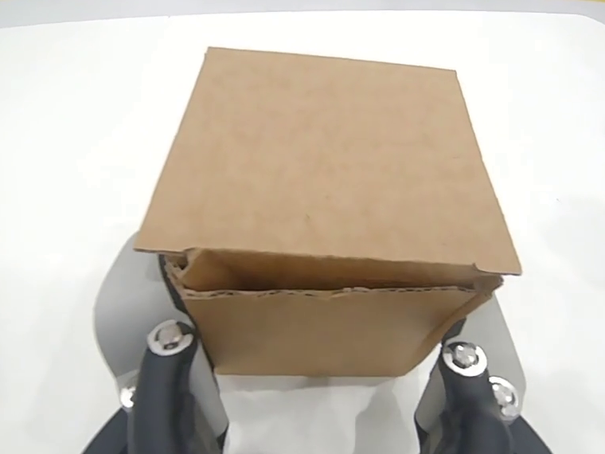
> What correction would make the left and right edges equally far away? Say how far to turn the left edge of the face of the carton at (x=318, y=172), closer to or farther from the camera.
turn it 6 degrees farther from the camera
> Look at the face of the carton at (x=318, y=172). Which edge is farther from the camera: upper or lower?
upper
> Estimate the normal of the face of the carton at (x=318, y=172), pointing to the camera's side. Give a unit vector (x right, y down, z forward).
(0.04, -0.61, -0.79)
